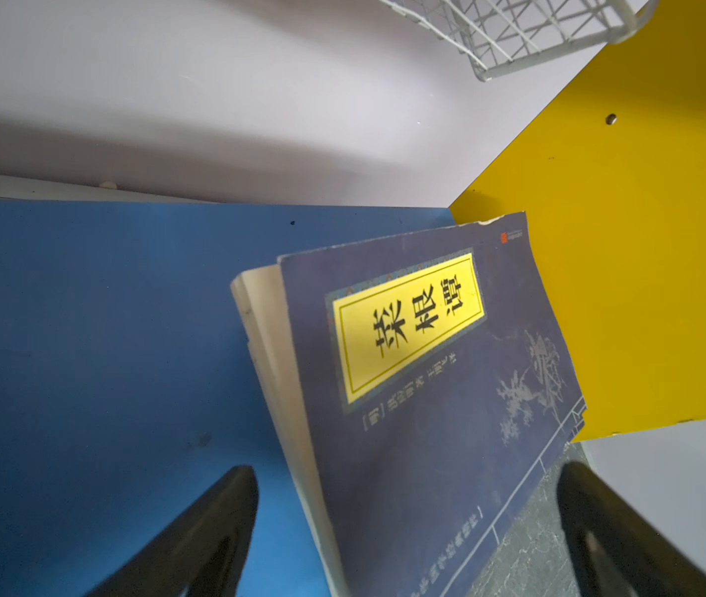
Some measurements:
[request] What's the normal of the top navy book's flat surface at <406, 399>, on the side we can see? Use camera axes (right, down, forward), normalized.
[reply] [0.57, -0.20, -0.80]
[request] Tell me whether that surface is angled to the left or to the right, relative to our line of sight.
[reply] Right.
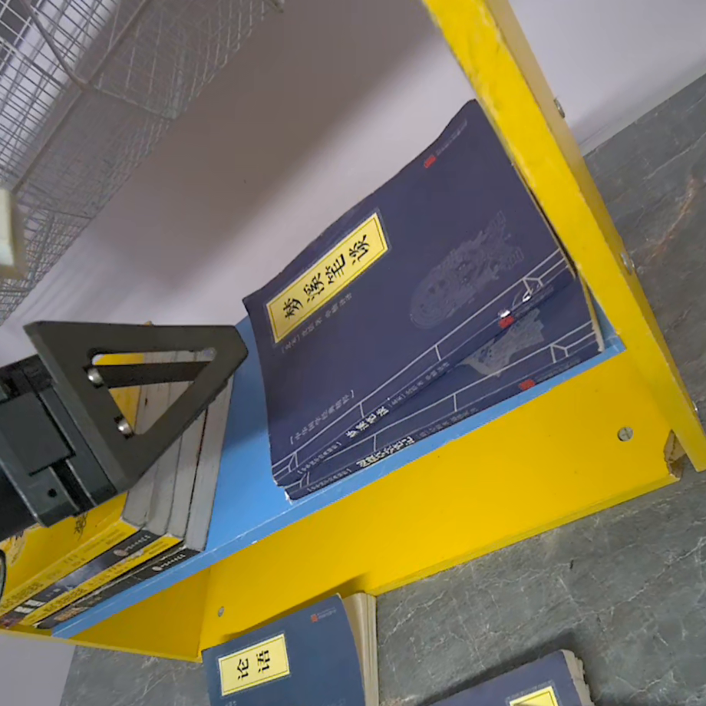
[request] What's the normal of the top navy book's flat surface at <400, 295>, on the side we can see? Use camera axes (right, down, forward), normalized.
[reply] [-0.66, -0.39, -0.64]
